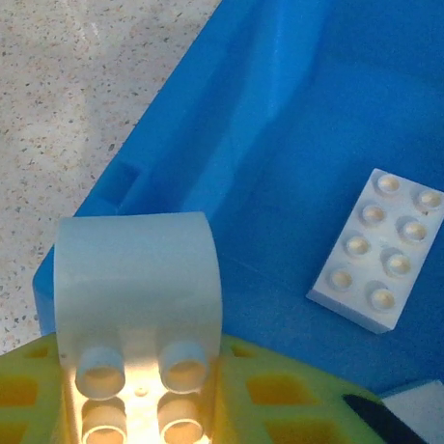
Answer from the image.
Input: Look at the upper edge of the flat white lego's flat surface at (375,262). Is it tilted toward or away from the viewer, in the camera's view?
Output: away
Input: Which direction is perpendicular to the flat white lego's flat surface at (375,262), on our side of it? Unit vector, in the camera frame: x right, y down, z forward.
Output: (-0.06, -0.35, -0.94)
